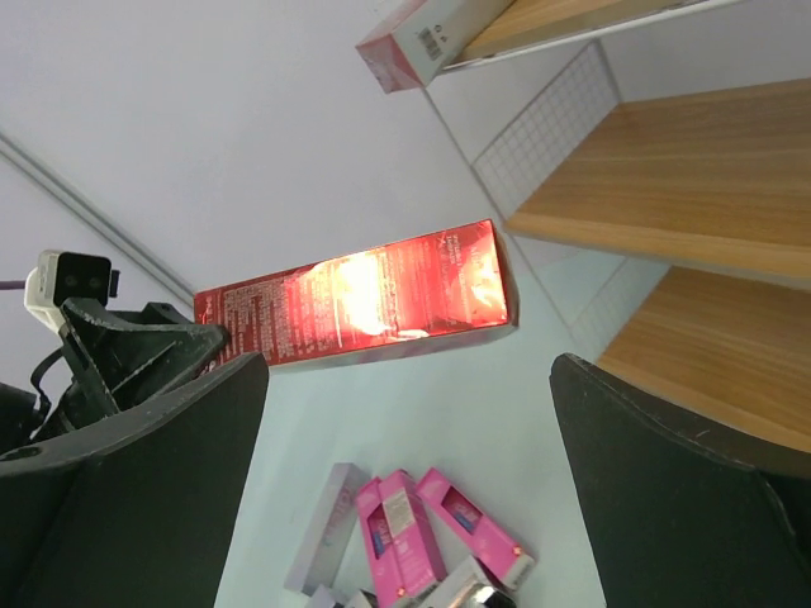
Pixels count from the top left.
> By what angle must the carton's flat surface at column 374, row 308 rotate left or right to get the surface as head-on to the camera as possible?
Turn it right by 24°
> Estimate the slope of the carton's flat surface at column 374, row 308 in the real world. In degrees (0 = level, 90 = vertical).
39°
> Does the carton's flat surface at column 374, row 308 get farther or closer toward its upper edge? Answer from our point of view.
Farther
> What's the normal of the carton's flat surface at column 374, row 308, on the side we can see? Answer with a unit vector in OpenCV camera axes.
x=-0.35, y=-0.19, z=-0.92
